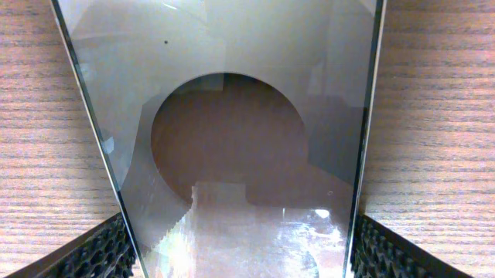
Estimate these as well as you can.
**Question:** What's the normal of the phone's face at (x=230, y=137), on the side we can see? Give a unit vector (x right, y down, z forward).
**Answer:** (-0.02, 0.38, -0.92)

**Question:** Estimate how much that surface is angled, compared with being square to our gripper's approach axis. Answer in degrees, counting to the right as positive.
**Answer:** -1

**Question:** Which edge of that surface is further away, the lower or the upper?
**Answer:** lower

